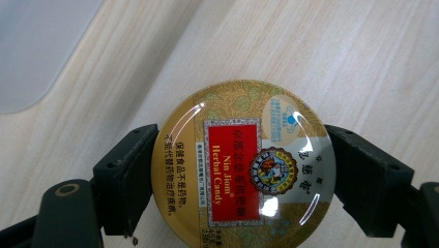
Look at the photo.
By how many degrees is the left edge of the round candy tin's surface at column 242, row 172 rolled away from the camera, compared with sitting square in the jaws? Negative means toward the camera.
1

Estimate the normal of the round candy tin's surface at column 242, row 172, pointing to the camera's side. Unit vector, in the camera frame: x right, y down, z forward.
[-0.02, -0.05, -1.00]

